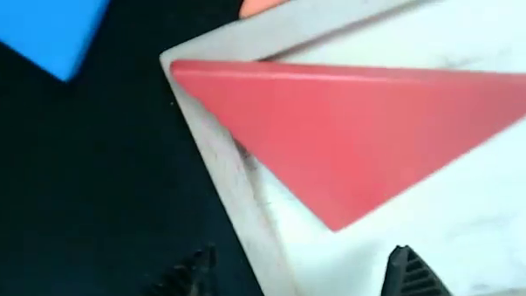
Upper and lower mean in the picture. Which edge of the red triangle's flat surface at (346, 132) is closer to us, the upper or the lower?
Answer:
upper
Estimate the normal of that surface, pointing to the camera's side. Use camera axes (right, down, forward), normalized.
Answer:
(0.01, 0.44, -0.90)
